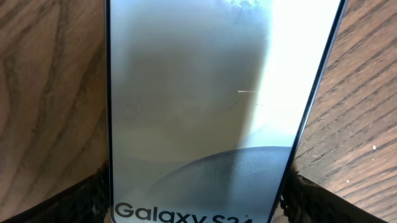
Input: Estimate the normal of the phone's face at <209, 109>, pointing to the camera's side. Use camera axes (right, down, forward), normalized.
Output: [-0.02, 0.37, -0.93]
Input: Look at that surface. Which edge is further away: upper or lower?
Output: Lower.
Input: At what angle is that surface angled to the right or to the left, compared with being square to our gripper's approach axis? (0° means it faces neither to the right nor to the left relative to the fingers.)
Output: 1° left.
